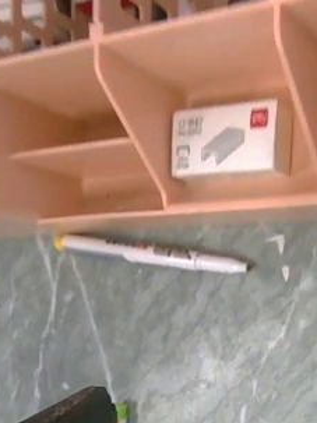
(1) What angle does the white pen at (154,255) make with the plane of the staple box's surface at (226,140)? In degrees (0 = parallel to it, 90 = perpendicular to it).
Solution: 1 deg
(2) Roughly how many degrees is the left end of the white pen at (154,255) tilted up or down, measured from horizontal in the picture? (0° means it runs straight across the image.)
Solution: Up by 8 deg
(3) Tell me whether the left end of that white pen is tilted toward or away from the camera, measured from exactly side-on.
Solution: Away from the camera
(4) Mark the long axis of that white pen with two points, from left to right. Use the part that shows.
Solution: (54,240) and (247,269)
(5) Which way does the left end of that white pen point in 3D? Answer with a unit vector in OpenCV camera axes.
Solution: [-0.80, -0.08, 0.60]
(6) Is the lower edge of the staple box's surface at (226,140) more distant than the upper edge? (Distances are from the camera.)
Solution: Nope
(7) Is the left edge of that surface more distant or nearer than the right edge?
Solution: More distant
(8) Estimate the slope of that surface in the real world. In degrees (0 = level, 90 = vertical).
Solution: 0 deg
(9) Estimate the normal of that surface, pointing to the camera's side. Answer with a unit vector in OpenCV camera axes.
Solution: [-0.60, -0.14, -0.79]
